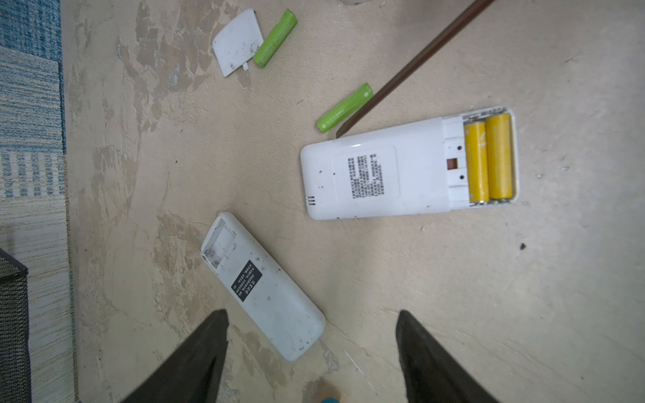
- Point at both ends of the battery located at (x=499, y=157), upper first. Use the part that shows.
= (x=497, y=115) and (x=501, y=199)
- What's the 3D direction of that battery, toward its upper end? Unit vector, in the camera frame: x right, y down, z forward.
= x=-0.09, y=-0.99, z=-0.09
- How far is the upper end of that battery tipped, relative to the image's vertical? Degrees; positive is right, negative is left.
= -2
